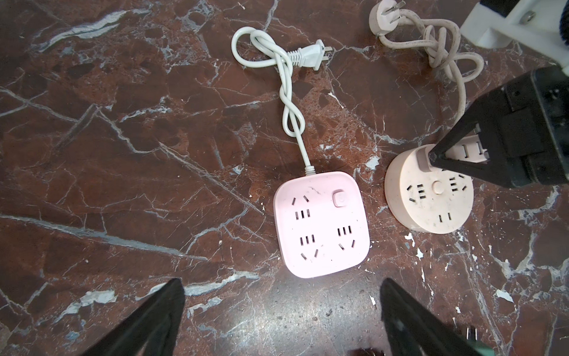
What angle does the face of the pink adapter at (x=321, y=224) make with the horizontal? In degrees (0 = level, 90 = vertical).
0 degrees
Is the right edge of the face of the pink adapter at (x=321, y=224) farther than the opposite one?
yes
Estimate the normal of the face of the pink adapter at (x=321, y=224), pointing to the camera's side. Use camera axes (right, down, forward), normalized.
(0.14, -0.13, -0.98)
